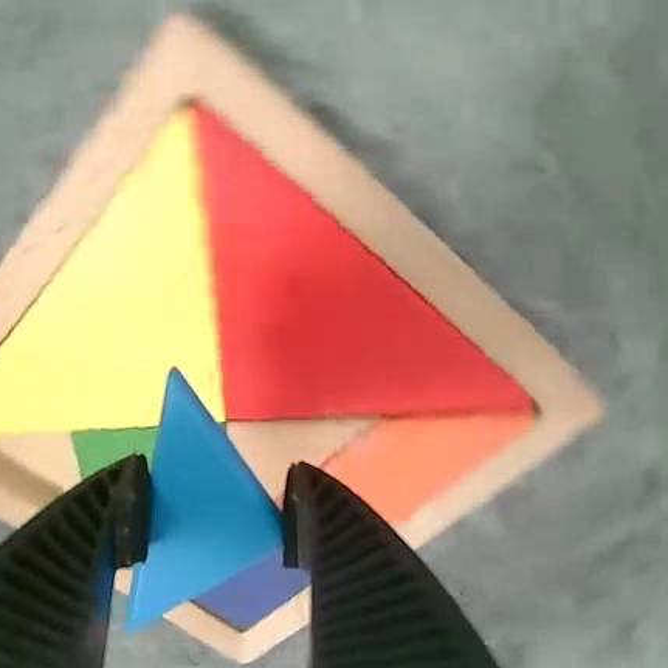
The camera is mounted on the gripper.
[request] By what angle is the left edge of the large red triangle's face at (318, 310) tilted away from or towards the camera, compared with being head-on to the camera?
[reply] Towards by 2°.
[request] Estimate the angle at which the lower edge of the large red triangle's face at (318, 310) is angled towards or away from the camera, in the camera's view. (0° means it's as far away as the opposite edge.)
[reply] Away by 23°.
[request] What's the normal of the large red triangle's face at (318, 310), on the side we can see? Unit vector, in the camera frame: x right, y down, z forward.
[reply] x=0.05, y=0.42, z=-0.91
